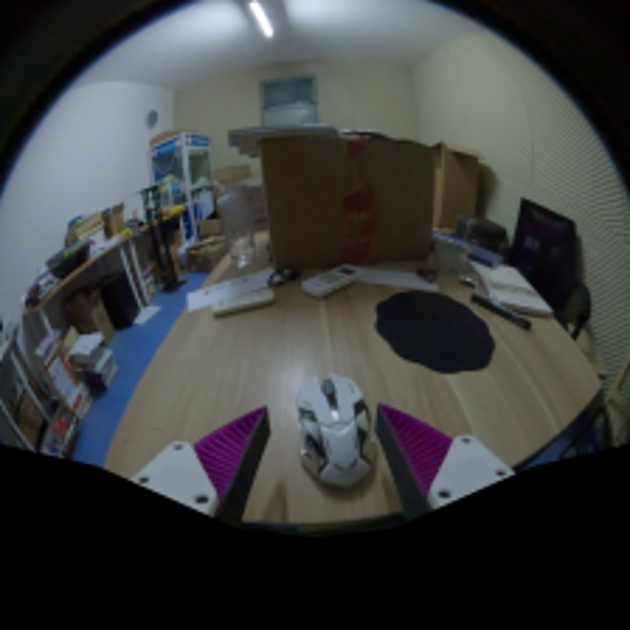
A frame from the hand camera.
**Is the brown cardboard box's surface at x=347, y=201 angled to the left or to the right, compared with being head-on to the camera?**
right

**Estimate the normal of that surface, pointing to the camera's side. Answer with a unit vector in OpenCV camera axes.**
[0.16, 0.53, -0.83]

